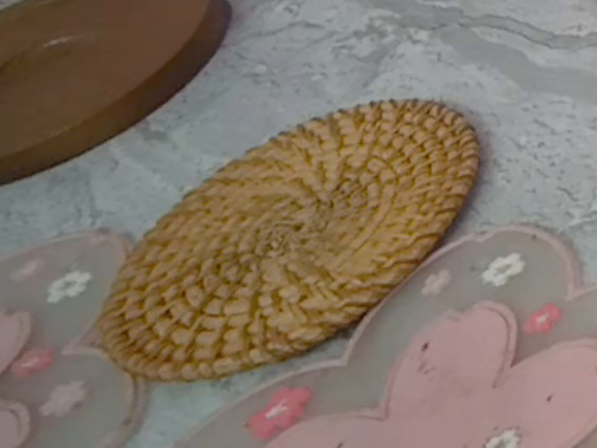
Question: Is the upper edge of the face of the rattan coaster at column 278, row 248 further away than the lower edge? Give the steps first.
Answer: Normal (right, down, forward): [-0.55, -0.64, -0.54]
Result: Yes.

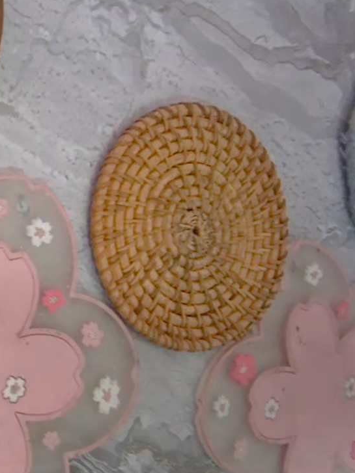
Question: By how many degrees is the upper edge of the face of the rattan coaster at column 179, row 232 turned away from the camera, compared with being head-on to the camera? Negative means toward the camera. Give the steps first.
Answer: Normal (right, down, forward): [0.71, -0.07, -0.70]
Result: 6

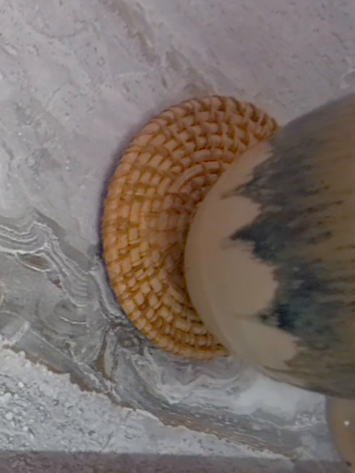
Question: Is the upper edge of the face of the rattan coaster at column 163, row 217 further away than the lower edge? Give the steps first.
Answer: Normal (right, down, forward): [0.71, -0.11, -0.70]
Result: Yes.

